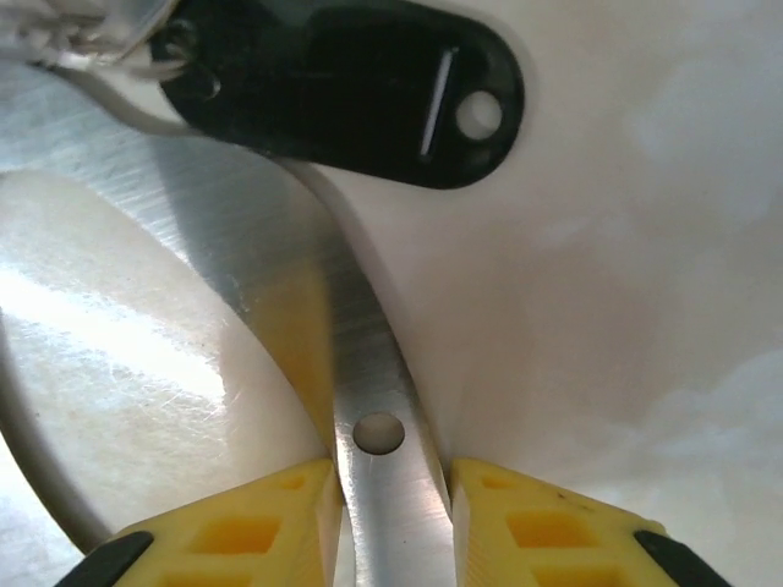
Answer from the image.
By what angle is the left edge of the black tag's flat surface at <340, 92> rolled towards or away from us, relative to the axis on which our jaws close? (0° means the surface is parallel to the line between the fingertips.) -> 3° towards us
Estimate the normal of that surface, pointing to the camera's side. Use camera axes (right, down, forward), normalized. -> (0.05, 0.38, -0.93)
